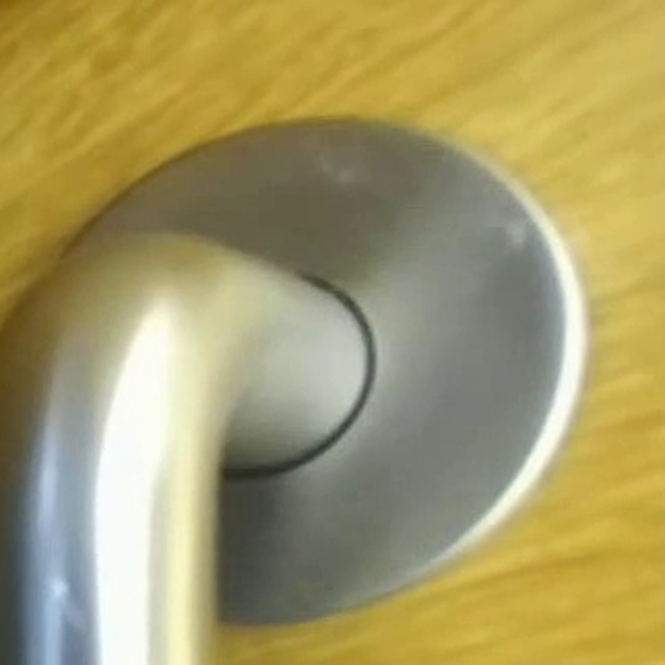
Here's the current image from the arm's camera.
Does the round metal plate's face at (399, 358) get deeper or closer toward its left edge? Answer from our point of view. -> deeper
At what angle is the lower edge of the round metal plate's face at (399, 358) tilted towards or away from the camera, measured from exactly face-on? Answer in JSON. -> {"direction": "towards", "degrees": 7}
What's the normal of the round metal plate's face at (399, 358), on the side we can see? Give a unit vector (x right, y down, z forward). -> [-0.21, -0.13, -0.97]
